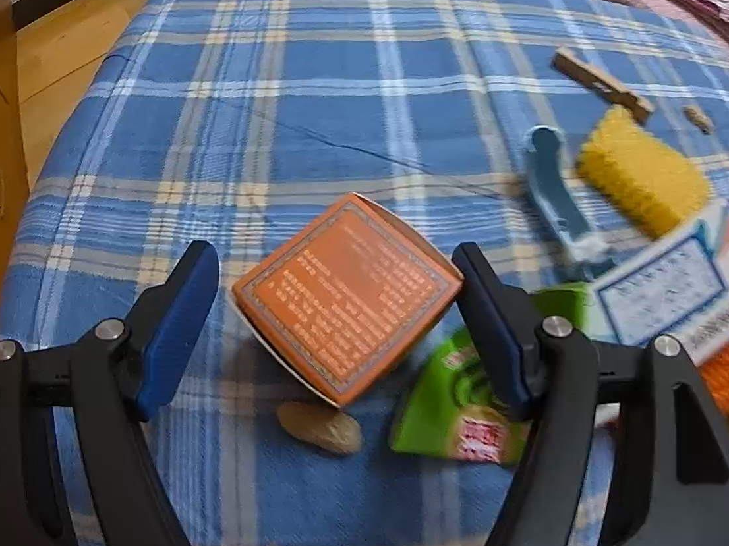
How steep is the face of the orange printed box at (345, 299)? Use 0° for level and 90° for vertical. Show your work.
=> Normal (right, down, forward): (0.04, -0.29, -0.96)
Up: (0.08, -0.35, -0.93)
Result: 5°
